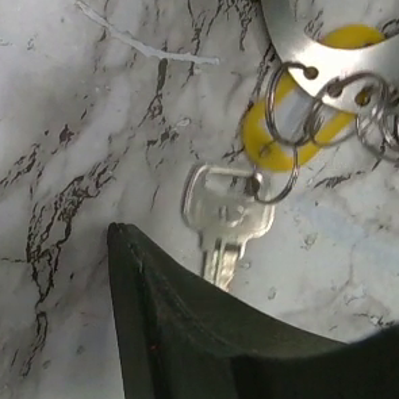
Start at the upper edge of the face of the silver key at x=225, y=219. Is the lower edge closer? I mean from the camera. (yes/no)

no

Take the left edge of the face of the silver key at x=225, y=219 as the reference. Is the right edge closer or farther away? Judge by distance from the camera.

farther away

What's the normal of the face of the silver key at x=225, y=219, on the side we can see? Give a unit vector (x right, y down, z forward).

x=0.27, y=0.14, z=-0.95

